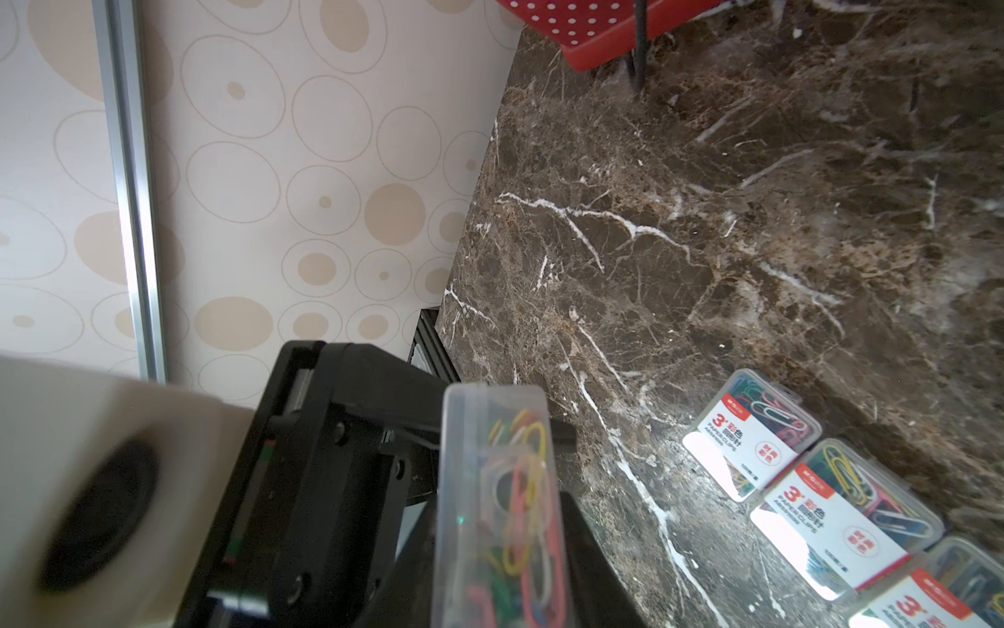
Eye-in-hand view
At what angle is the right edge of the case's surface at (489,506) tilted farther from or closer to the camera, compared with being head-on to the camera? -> 0 degrees
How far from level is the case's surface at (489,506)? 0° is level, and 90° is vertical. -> 62 degrees
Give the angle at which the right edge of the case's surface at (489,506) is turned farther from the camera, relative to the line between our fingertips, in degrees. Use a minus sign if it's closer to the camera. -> 2
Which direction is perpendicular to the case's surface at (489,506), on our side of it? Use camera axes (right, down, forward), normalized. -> [0.03, -0.54, -0.84]
